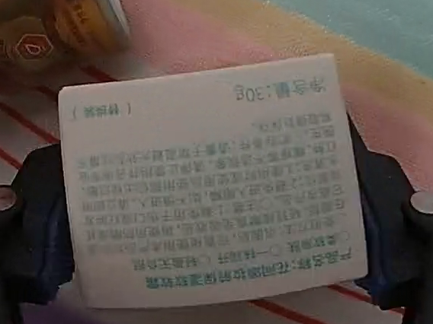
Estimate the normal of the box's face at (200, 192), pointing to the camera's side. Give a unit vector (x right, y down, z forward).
(-0.01, -0.01, -1.00)
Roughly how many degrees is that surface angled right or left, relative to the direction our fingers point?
2° left
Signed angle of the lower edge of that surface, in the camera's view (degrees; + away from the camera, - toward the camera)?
3
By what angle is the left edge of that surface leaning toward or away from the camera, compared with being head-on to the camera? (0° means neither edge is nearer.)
2° away from the camera
